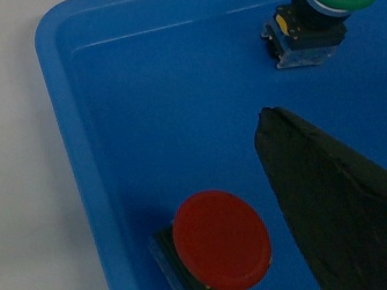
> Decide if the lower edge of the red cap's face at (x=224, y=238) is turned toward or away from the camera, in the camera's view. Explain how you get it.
Normal (right, down, forward): (0.22, -0.39, -0.89)
Result: toward
